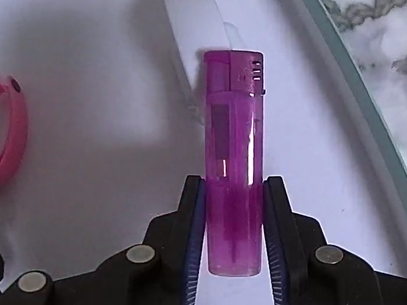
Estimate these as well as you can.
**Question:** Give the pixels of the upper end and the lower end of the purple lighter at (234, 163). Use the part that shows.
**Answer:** (237, 50) and (231, 276)

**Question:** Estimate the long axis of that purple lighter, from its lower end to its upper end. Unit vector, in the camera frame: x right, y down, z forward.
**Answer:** (0.02, -1.00, -0.09)

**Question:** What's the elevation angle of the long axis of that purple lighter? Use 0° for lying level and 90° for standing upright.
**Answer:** 13°

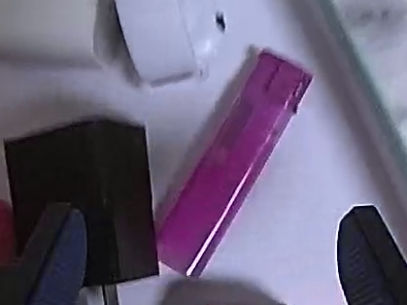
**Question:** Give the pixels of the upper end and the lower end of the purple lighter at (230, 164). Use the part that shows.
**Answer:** (288, 60) and (170, 268)

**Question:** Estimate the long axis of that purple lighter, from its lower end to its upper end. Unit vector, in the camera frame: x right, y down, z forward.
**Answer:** (0.49, -0.87, 0.03)

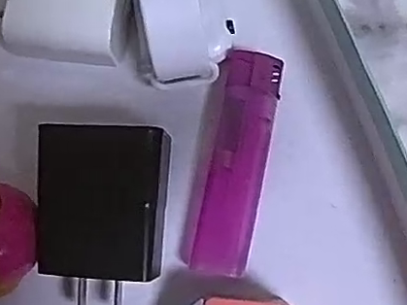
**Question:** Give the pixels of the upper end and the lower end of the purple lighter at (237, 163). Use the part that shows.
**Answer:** (256, 51) and (217, 274)

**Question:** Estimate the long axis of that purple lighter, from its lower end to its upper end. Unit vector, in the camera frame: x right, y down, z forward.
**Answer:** (0.18, -0.97, 0.15)

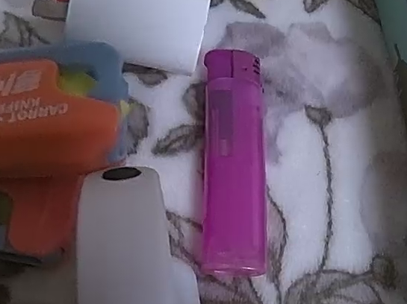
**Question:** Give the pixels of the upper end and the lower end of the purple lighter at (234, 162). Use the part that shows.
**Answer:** (231, 49) and (232, 275)

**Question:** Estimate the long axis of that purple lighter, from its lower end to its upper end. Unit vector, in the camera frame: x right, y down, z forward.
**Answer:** (0.02, -0.90, 0.44)

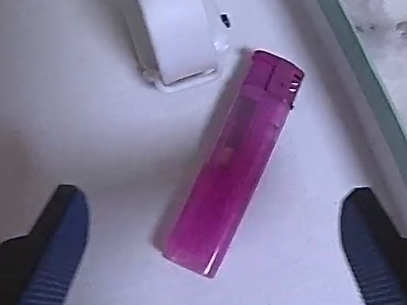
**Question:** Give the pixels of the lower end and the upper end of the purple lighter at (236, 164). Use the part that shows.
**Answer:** (186, 268) and (284, 58)

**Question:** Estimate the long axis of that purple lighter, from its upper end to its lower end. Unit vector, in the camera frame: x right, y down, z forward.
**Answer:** (-0.43, 0.90, -0.09)

